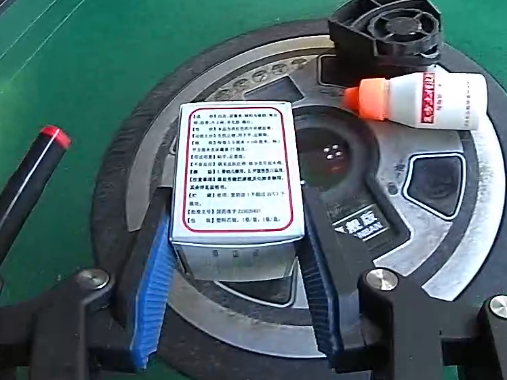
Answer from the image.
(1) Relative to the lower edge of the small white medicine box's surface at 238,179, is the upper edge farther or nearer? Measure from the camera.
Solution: farther
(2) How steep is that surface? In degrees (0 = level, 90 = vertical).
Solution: 12 degrees
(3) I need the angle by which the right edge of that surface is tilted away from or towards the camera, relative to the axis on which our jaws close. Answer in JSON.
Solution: {"direction": "towards", "degrees": 2}
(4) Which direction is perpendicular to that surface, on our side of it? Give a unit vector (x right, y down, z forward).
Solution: [0.01, -0.47, -0.88]
